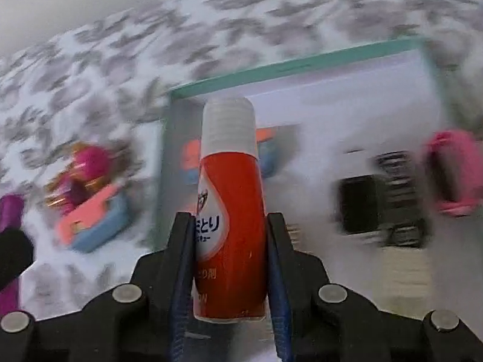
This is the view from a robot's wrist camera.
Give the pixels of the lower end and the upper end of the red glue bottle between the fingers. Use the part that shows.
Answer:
230,321 and 227,98
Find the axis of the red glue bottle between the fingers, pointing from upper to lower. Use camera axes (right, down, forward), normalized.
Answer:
x=0.03, y=0.94, z=-0.33
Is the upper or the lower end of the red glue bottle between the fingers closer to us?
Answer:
lower
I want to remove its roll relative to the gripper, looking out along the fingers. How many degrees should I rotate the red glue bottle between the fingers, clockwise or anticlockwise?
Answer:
turn it 1° clockwise
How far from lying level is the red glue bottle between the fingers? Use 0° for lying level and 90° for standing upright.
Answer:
7°
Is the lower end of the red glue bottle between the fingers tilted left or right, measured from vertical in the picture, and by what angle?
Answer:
1° right
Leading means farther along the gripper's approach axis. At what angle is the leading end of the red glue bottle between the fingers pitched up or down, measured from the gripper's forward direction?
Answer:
48° up
